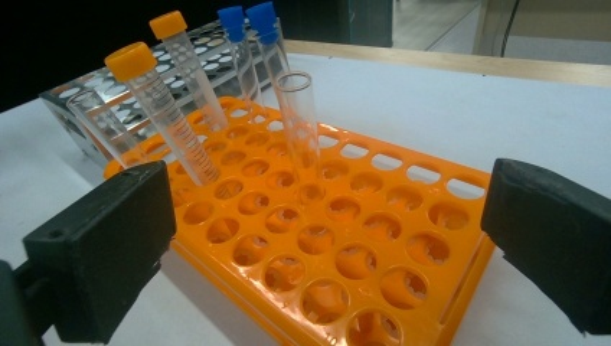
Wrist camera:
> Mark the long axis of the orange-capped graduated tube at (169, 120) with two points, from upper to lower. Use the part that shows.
(121, 48) and (210, 183)
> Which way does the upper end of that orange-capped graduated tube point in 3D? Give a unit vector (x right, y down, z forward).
[-0.25, -0.70, -0.67]
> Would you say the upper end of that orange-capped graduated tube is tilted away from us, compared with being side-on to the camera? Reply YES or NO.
NO
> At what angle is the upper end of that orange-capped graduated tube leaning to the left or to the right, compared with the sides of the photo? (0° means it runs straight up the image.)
33° to the left
